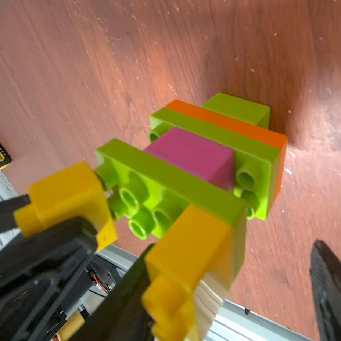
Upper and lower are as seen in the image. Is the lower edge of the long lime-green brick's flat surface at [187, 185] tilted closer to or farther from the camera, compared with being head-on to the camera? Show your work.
Normal (right, down, forward): (-0.13, -0.71, -0.69)
Result: closer
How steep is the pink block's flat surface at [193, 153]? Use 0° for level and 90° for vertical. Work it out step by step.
Normal (right, down, forward): (-0.16, -0.68, -0.71)
Up: (-0.65, 0.56, -0.50)
Result: 86°
